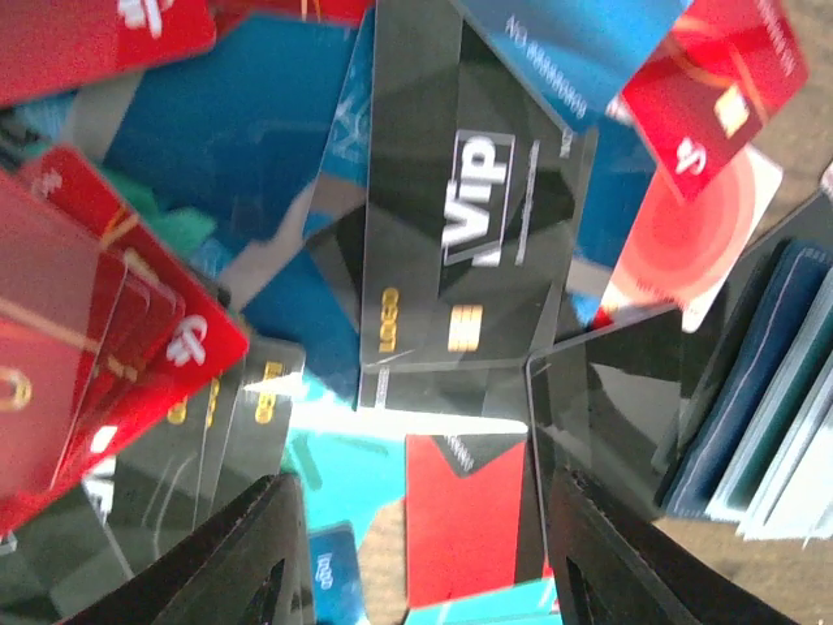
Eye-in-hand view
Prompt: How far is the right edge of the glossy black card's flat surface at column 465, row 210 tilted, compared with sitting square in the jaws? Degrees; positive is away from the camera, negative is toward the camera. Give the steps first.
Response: Normal (right, down, forward): [0.28, 0.30, -0.91]
Line between the fingertips: [1.00, -0.01, -0.02]
Result: 17

